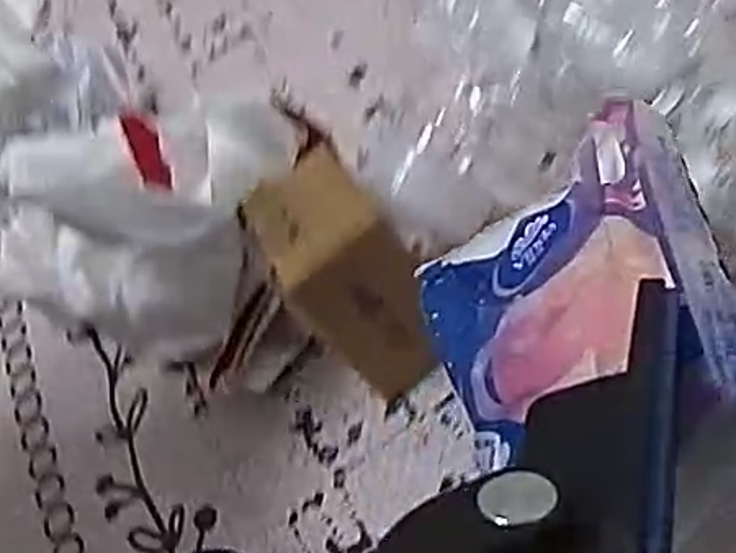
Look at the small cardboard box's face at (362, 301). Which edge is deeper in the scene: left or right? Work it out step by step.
Normal (right, down, forward): x=0.43, y=0.55, z=-0.71
Result: right
